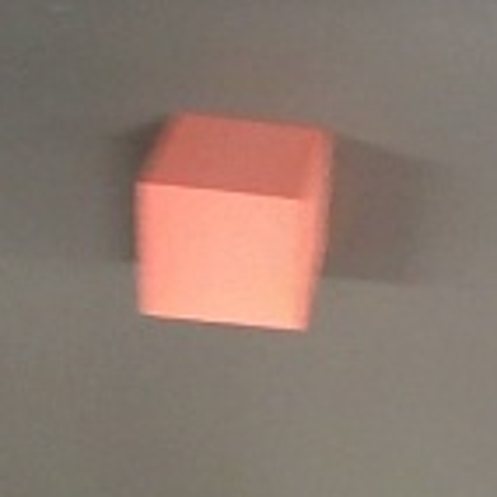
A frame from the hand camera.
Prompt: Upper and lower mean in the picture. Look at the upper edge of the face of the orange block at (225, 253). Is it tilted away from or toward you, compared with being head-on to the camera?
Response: Toward.

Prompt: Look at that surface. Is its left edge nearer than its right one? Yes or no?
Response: No.

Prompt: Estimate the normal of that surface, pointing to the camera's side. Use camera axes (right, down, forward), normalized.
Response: [-0.21, 0.50, -0.84]

